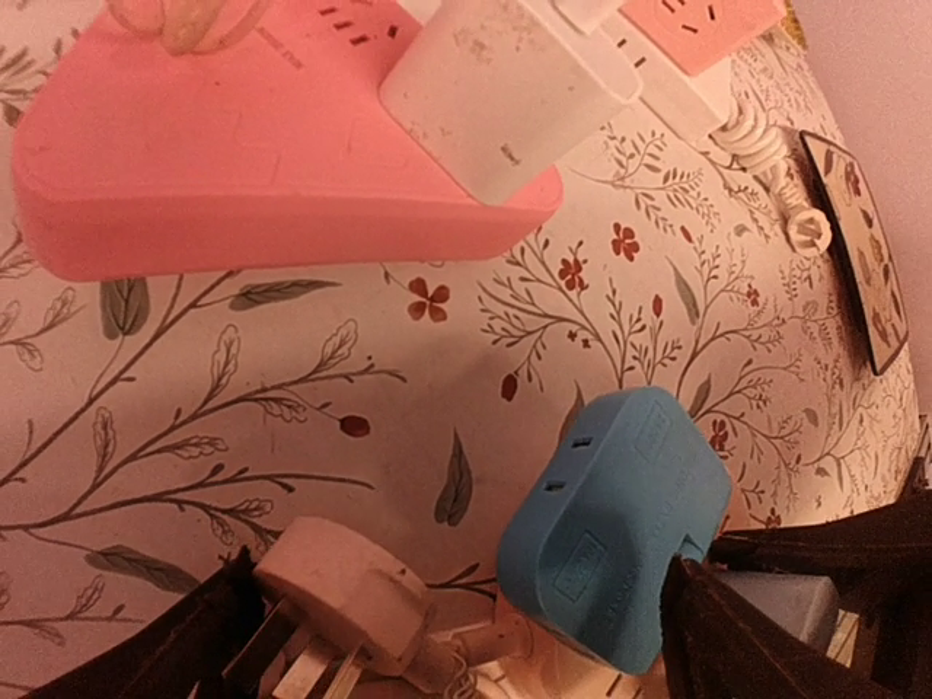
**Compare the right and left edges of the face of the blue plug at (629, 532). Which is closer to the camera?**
left

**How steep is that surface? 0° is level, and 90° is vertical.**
0°

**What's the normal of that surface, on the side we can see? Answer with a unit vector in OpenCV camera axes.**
x=0.48, y=-0.18, z=-0.86

